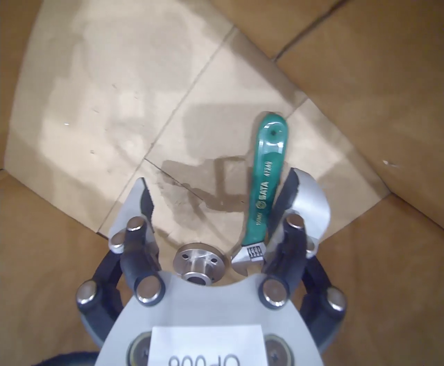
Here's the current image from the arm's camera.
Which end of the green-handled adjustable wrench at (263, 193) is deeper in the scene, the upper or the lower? Lower
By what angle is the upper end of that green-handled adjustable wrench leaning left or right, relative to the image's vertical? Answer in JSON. {"direction": "right", "degrees": 10}
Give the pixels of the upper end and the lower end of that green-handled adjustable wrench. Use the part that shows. (276, 113) and (247, 276)
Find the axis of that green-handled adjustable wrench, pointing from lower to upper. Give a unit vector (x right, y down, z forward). (0.05, -0.90, -0.44)
